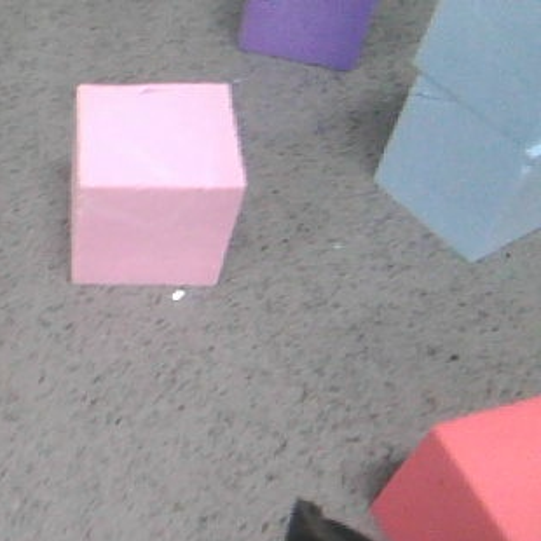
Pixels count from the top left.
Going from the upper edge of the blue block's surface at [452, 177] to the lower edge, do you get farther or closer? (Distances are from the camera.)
farther
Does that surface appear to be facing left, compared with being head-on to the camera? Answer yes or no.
yes
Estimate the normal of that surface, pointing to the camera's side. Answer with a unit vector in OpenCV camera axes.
(-0.74, 0.40, -0.54)
